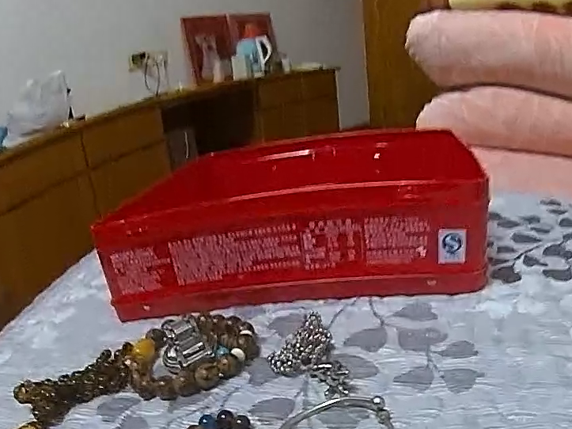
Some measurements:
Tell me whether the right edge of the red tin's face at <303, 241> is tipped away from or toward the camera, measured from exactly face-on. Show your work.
Normal (right, down, forward): x=-0.20, y=0.28, z=-0.94
Result: toward
